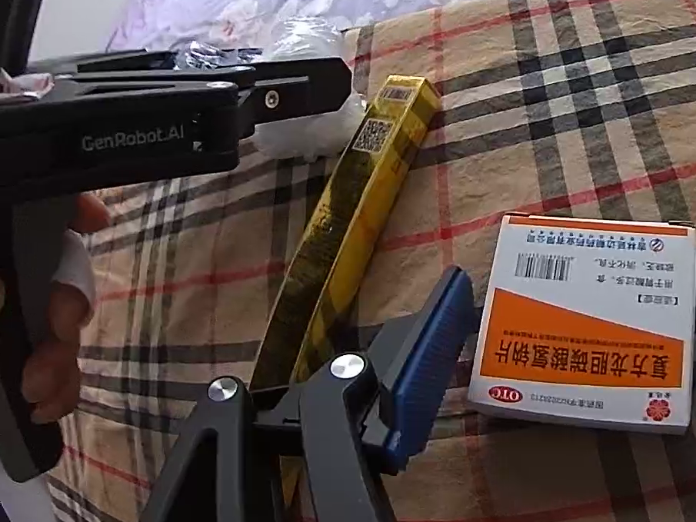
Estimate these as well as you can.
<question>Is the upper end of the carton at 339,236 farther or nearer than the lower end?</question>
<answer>farther</answer>
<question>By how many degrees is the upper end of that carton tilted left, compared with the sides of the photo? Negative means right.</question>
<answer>-24</answer>
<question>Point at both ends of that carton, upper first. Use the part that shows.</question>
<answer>423,77 and 276,402</answer>
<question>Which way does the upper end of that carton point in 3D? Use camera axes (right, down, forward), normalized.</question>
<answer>[0.43, -0.90, 0.11]</answer>
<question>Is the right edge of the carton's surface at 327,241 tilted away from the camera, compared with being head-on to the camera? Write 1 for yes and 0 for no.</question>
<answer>0</answer>
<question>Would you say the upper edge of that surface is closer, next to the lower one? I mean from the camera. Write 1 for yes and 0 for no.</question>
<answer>0</answer>
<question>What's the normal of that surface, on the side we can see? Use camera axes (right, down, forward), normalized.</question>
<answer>[-0.51, -0.33, -0.79]</answer>
